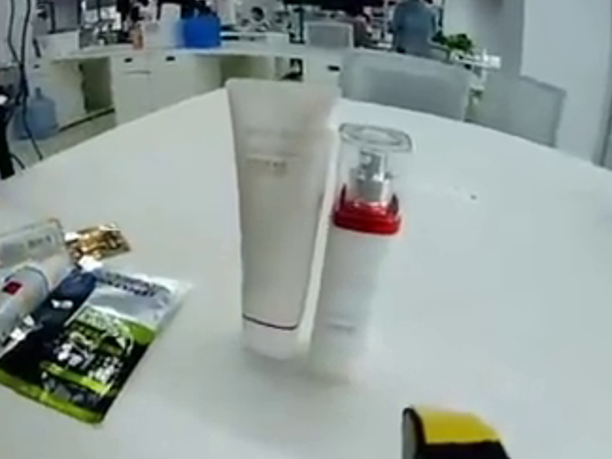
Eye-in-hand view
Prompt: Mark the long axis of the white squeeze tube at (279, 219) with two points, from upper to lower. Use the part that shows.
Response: (282, 80) and (269, 357)

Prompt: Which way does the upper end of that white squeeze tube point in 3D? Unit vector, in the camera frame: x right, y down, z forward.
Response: [0.08, -0.90, -0.43]

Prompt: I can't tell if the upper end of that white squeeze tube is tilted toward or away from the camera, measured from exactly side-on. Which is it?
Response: Toward the camera

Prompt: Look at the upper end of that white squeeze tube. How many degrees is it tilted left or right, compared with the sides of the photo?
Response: Right by 3 degrees

